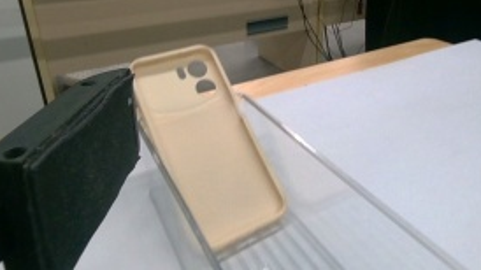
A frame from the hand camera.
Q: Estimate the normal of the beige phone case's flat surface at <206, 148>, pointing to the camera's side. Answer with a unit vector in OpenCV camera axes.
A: x=0.21, y=-0.39, z=-0.90
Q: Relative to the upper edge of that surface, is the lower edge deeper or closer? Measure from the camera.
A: closer
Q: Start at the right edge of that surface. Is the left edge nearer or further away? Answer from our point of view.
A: nearer
